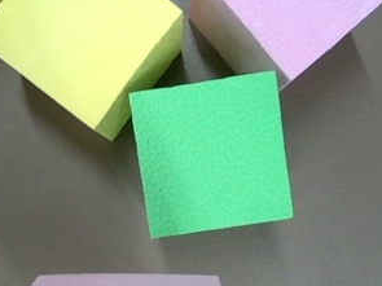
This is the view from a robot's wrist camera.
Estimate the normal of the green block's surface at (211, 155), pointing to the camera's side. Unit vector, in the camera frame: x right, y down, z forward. x=0.04, y=-0.06, z=-1.00
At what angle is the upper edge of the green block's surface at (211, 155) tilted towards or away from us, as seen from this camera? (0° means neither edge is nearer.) Away by 2°
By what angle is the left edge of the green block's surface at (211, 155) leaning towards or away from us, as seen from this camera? Towards by 5°
